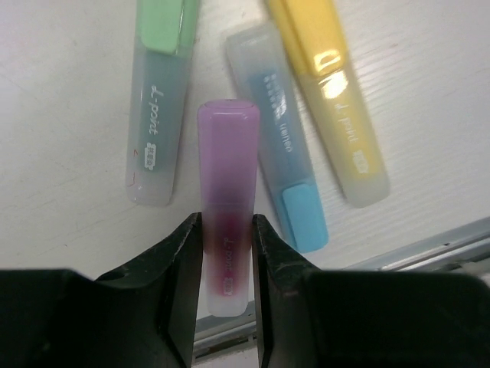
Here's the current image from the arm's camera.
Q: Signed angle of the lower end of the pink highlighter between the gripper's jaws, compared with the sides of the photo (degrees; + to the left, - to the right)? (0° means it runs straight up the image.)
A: 0
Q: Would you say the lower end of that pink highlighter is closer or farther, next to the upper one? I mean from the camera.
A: farther
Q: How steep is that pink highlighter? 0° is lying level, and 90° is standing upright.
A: 2 degrees
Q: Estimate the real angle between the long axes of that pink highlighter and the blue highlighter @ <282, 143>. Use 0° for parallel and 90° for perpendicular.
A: 19 degrees
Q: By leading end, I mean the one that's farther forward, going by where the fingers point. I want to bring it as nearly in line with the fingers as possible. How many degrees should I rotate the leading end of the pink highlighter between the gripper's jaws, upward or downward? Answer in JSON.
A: {"turn": "down", "degrees": 66}
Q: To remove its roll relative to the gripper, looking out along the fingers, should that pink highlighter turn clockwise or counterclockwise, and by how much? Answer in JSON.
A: {"turn": "CCW", "degrees": 1}
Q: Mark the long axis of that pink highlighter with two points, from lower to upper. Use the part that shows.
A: <227, 316> and <227, 99>
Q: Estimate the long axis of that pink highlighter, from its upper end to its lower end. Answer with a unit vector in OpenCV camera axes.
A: x=-0.03, y=0.89, z=0.45
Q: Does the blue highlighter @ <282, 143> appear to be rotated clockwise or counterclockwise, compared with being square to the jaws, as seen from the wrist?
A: CCW
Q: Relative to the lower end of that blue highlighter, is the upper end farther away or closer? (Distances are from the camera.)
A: closer
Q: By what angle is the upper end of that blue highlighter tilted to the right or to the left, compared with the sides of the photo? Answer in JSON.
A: {"direction": "left", "degrees": 14}
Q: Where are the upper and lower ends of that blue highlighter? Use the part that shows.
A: <252, 28> and <310, 251>
